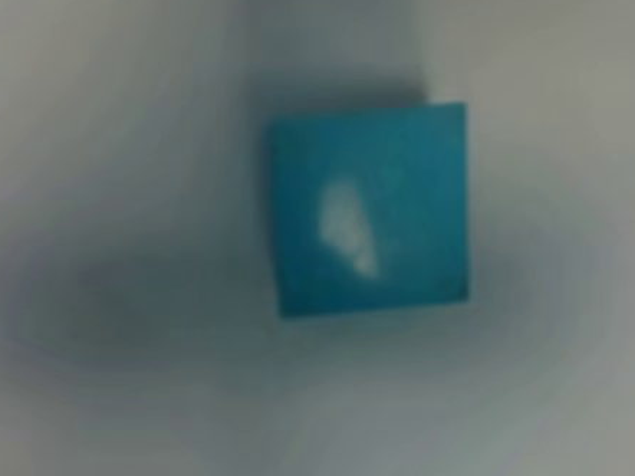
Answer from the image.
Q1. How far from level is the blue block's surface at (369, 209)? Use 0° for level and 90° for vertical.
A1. 4°

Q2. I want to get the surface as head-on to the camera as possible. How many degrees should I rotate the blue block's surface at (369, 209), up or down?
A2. turn it 4° up

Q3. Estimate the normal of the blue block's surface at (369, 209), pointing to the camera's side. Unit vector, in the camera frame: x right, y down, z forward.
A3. x=-0.05, y=0.11, z=-0.99

